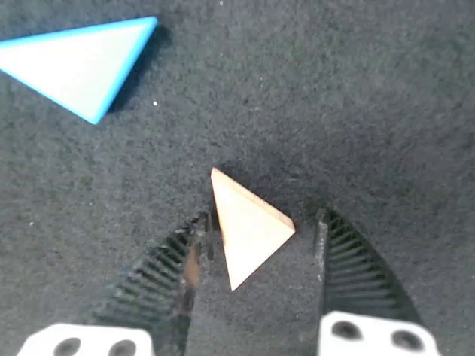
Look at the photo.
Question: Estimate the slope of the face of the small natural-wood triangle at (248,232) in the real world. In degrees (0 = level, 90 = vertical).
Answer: 2 degrees

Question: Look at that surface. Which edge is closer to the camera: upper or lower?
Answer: The upper edge

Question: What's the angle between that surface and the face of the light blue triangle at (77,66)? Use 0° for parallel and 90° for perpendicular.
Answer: 1 degree

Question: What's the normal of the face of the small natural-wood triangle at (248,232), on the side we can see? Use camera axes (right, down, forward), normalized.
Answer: (-0.02, 0.41, -0.91)

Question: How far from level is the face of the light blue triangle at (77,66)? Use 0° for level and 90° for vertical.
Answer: 2 degrees

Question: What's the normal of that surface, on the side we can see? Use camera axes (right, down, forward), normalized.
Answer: (-0.01, 0.40, -0.92)

